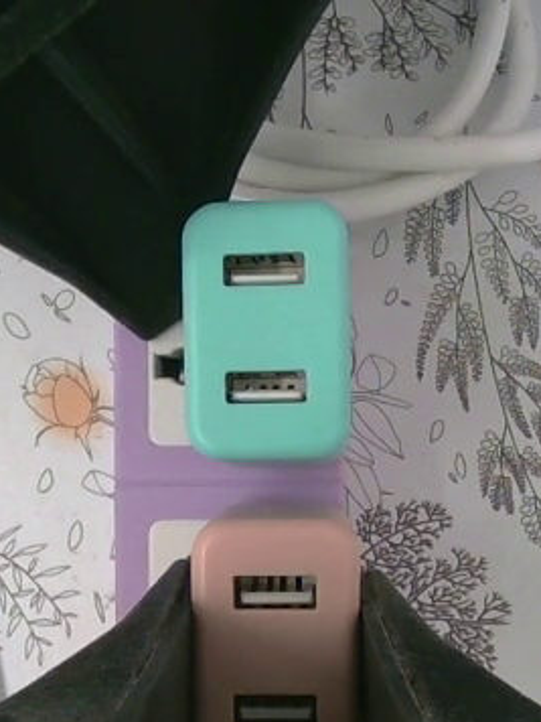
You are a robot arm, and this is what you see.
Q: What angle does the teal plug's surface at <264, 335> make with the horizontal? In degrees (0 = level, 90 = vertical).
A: 1°.
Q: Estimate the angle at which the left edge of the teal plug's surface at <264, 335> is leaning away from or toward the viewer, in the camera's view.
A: Away by 4°.
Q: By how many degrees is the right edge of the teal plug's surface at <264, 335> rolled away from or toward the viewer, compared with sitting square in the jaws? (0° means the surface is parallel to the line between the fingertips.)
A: Toward by 2°.
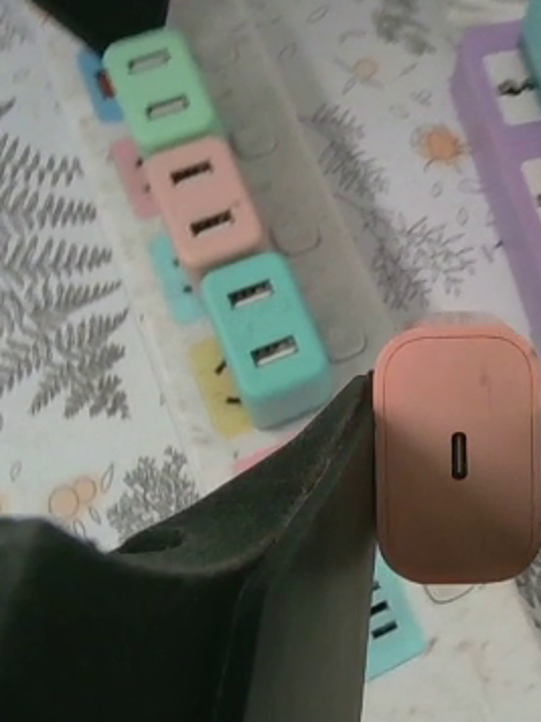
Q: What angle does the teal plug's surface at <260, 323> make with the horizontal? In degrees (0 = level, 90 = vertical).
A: 3°.
